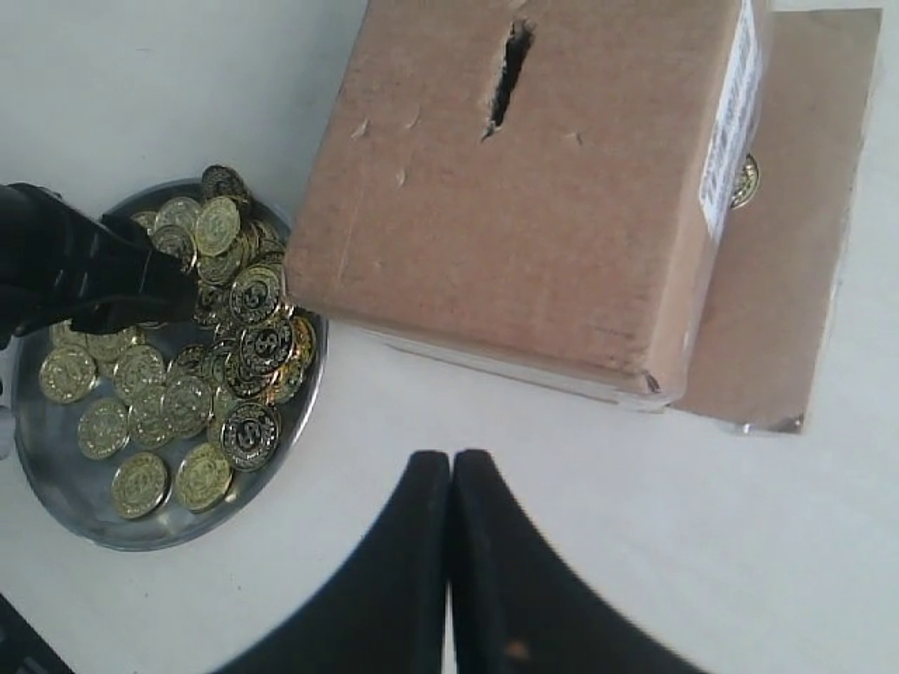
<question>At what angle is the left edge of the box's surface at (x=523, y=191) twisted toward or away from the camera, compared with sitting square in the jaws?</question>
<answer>Away by 19 degrees.</answer>
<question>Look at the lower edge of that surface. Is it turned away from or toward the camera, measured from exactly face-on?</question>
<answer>Toward.</answer>
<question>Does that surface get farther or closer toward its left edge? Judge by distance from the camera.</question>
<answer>Farther.</answer>
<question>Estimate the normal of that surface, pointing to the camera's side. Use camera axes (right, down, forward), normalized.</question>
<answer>(-0.31, -0.18, -0.93)</answer>
